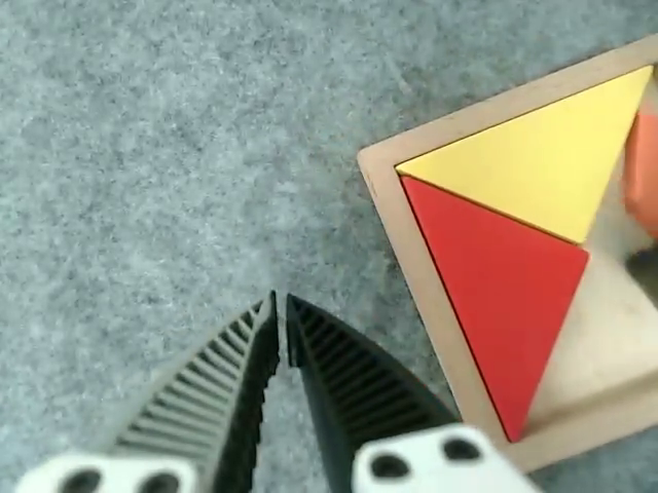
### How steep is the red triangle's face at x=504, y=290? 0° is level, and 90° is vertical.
1°

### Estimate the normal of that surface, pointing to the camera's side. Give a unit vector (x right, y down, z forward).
[-0.04, -0.11, -0.99]

